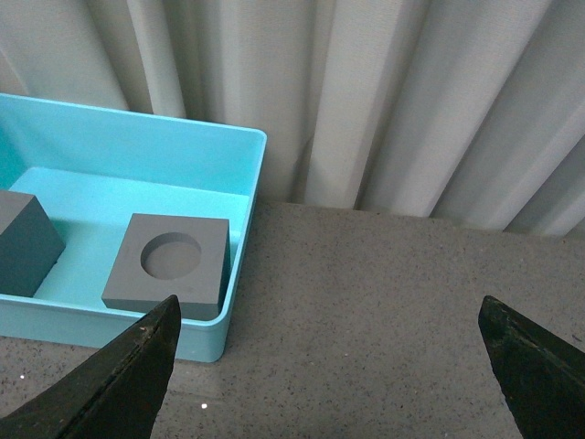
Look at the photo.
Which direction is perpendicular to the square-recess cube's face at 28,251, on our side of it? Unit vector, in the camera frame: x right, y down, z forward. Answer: x=0.99, y=0.15, z=-0.01
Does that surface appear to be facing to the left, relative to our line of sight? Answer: No
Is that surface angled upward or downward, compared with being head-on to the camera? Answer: Downward
